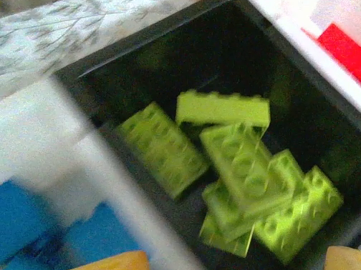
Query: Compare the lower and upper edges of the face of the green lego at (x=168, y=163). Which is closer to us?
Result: The lower edge.
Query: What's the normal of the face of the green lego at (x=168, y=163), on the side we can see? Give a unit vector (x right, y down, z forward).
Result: (0.06, -0.43, -0.90)
